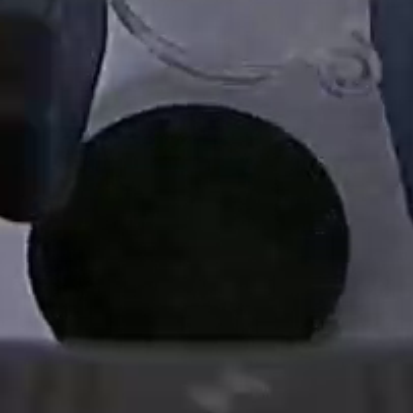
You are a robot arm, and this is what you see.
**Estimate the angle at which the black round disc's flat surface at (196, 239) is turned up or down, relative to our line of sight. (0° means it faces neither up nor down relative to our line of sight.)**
Up by 14 degrees

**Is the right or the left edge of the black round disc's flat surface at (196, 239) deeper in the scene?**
The left edge

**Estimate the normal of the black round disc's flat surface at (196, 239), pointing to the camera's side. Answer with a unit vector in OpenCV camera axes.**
[-0.13, -0.26, -0.96]

